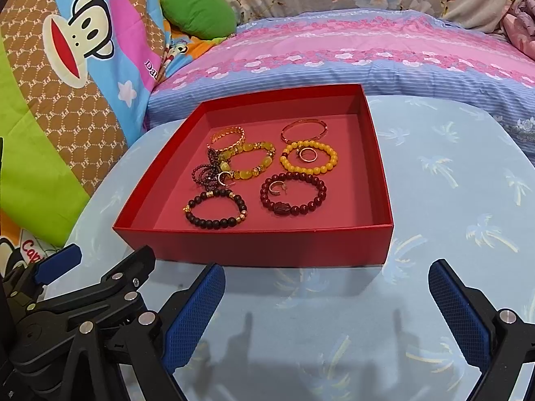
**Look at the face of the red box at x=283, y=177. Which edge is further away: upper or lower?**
The upper edge.

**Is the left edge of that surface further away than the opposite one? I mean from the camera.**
Yes.

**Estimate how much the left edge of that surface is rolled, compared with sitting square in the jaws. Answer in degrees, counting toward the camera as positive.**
-5

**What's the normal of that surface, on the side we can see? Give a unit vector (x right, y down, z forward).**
x=-0.24, y=-0.67, z=-0.70

